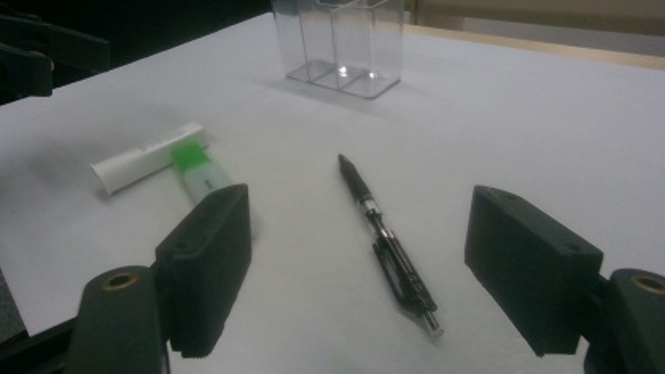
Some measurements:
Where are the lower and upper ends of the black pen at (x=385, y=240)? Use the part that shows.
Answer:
(x=434, y=337) and (x=341, y=154)
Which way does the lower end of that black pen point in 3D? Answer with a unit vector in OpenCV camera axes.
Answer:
(0.26, 0.63, -0.73)
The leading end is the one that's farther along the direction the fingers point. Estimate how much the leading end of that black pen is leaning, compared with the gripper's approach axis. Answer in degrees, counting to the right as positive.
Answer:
-16
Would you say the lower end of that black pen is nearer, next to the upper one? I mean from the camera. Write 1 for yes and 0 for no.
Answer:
1
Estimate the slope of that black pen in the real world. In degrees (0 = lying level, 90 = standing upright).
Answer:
1 degree.
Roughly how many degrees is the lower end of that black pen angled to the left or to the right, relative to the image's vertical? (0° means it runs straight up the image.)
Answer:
Right by 27 degrees.
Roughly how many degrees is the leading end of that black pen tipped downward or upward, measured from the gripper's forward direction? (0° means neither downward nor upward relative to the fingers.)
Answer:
Up by 22 degrees.
